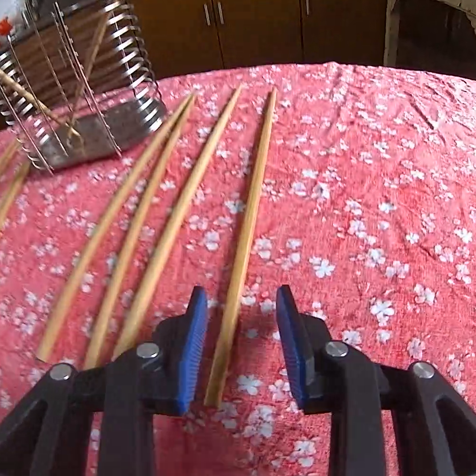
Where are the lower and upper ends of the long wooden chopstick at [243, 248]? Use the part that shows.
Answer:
[212, 406] and [274, 88]
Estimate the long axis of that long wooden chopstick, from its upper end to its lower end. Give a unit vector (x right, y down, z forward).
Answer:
(-0.17, 0.81, -0.56)
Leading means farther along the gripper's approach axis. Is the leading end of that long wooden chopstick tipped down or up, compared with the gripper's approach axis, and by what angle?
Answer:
38° up
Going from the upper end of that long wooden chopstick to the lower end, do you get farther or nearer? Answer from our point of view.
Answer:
Nearer
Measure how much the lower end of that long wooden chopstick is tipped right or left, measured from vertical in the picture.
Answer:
11° left
